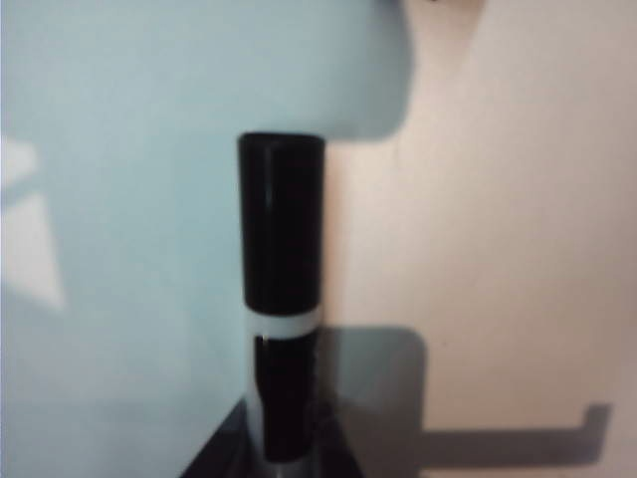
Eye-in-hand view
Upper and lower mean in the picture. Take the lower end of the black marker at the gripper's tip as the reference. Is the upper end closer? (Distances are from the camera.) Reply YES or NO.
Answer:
YES
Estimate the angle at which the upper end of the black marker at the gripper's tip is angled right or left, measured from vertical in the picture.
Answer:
1 degree right
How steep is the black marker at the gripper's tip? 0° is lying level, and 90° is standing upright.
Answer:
3 degrees
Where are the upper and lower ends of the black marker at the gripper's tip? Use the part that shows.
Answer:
column 285, row 133 and column 279, row 477
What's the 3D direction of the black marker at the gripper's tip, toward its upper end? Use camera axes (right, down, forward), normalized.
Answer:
(0.04, -0.96, -0.26)
